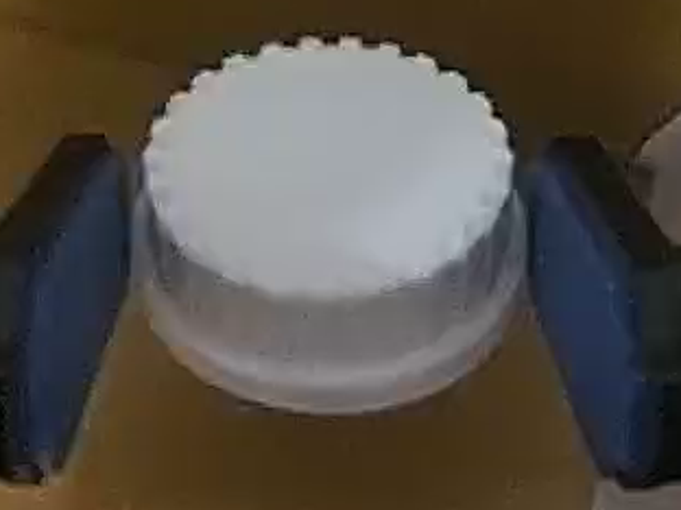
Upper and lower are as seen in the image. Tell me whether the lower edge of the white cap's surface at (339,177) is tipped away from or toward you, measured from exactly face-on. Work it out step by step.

Normal (right, down, forward): x=-0.02, y=-0.62, z=-0.79
Result: toward

